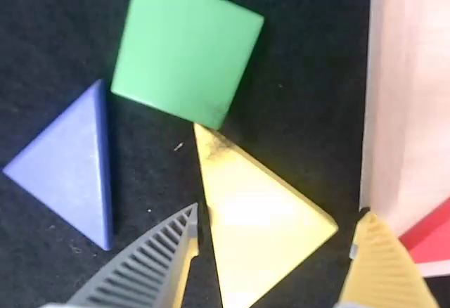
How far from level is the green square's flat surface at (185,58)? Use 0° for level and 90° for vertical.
3 deg
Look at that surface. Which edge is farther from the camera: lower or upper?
lower
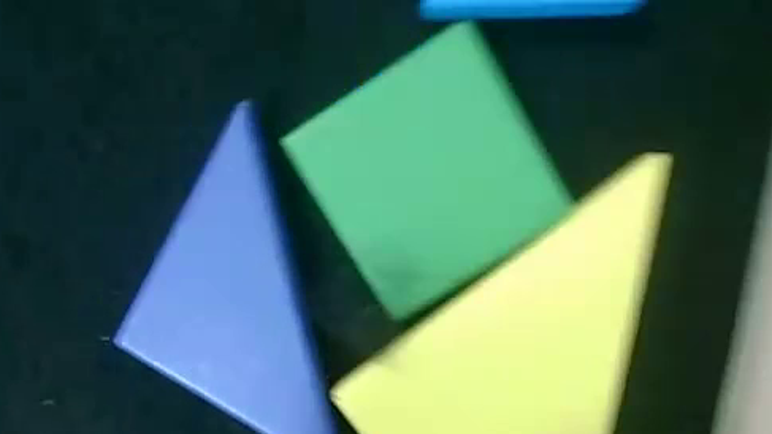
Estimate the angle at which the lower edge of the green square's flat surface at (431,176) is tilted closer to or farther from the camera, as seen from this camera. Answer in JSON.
{"direction": "closer", "degrees": 3}
